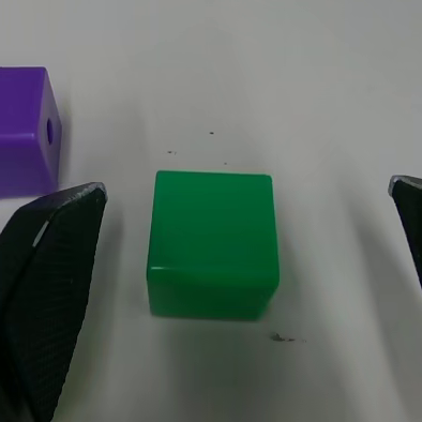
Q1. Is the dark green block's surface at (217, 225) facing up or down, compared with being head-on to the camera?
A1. up

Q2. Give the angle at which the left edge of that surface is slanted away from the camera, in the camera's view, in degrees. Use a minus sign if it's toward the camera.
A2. -6

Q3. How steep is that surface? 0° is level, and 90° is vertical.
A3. 2 deg

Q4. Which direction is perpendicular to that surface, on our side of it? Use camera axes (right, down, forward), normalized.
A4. x=0.08, y=-0.49, z=-0.87

